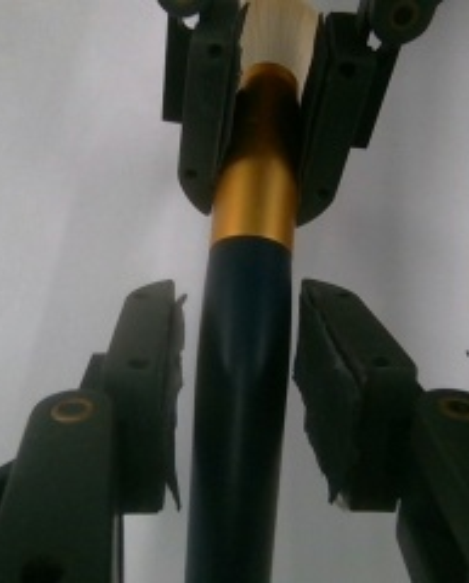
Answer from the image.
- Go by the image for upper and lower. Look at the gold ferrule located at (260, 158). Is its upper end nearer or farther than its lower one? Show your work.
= Ends: upper (273, 64); lower (248, 246)
Axis, lower to upper (right, down, forward): [0.13, -0.91, 0.40]
Result: Farther.
